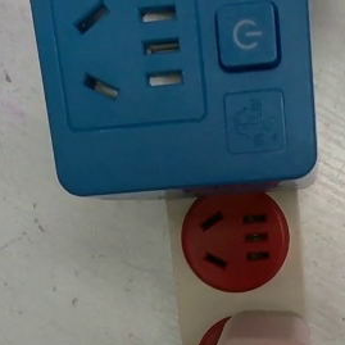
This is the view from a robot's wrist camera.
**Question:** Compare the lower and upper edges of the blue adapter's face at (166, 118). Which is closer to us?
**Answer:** Lower.

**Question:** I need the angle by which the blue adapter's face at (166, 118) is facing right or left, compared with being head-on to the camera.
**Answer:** Left by 17 degrees.

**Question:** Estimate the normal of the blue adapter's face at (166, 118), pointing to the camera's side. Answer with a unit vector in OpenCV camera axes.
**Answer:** x=-0.27, y=-0.08, z=-0.96

